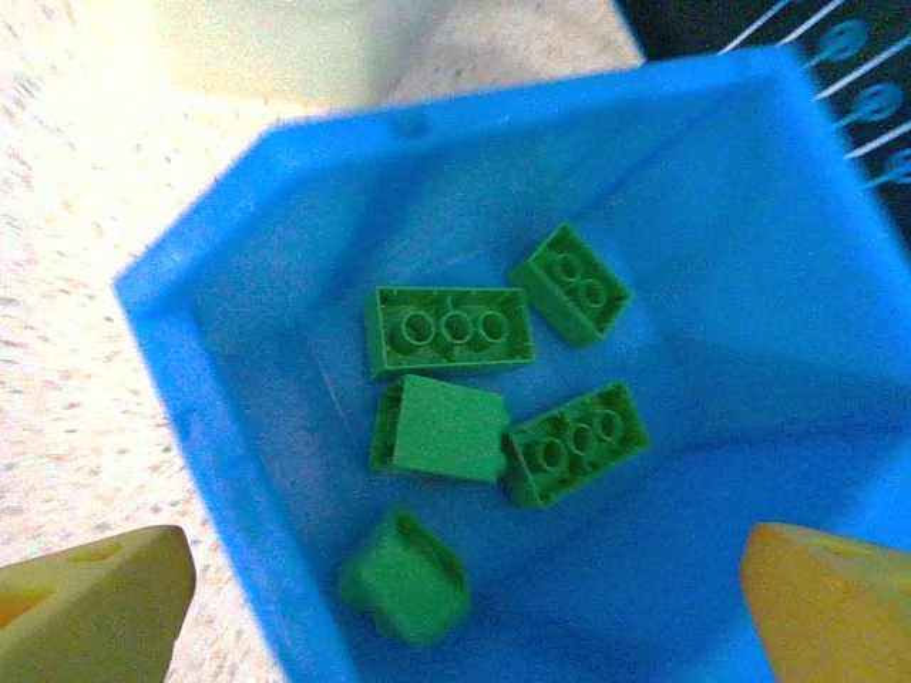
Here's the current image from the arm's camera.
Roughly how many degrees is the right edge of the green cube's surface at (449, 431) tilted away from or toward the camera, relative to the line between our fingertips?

away by 23 degrees

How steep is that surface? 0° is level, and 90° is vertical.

1 degree

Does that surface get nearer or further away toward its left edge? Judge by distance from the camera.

nearer

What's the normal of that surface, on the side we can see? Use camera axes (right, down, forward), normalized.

x=0.38, y=-0.27, z=-0.88

